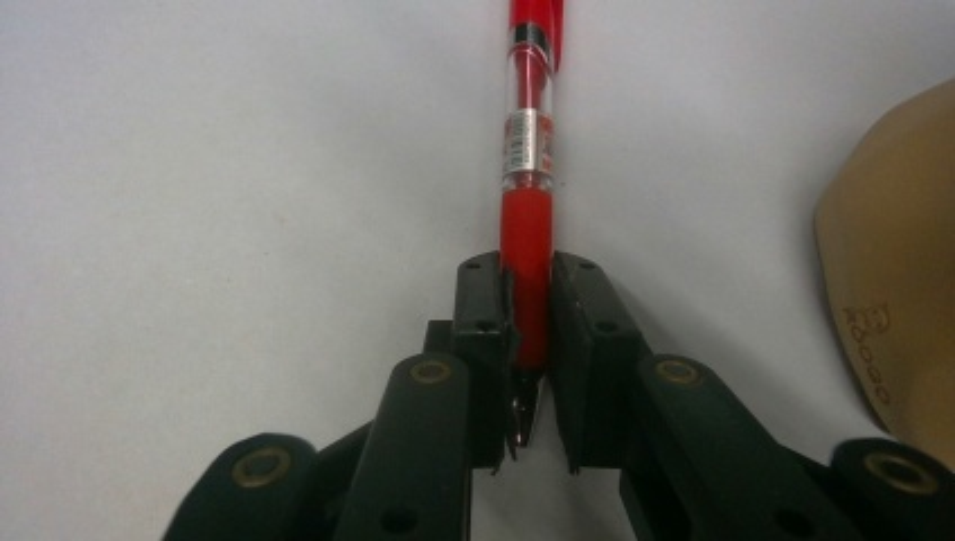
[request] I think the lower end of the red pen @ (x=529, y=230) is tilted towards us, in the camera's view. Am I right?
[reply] Yep.
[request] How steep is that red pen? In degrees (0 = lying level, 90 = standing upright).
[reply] 4°.
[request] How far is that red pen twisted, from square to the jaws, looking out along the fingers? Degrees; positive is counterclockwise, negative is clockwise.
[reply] -1
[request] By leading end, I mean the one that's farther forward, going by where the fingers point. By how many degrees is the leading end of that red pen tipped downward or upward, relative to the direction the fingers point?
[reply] 61° up.
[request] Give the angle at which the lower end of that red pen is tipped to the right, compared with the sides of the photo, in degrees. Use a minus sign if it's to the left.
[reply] 0
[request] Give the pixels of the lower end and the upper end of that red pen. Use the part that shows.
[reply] (x=529, y=445) and (x=528, y=0)
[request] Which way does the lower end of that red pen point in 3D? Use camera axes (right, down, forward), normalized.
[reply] x=-0.02, y=0.98, z=-0.19
